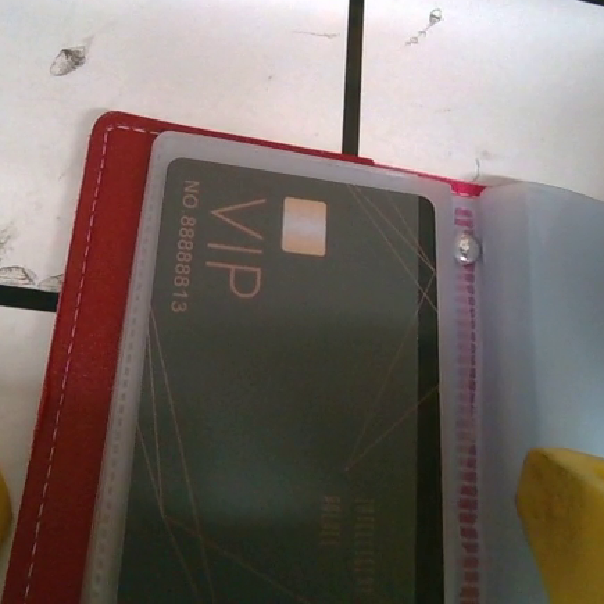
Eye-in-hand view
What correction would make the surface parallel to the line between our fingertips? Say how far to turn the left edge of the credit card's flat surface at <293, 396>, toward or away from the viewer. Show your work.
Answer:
Normal (right, down, forward): x=0.28, y=-0.21, z=-0.94
Line between the fingertips: x=1.00, y=0.00, z=0.09
Result: turn it away from the viewer by 11°
